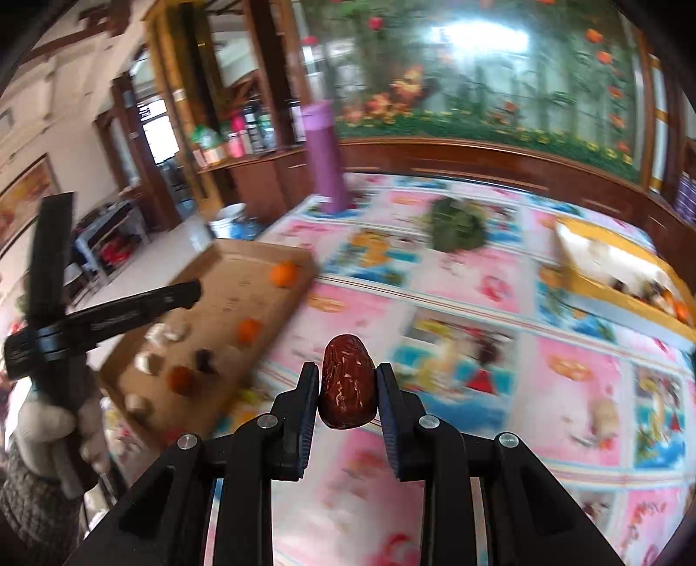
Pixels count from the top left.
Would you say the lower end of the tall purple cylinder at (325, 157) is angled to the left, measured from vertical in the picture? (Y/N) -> N
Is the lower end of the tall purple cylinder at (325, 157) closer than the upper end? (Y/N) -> N
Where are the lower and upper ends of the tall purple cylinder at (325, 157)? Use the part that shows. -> (337, 212) and (312, 102)
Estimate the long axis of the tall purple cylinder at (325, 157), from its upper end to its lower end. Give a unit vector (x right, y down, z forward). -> [0.18, 0.76, 0.63]
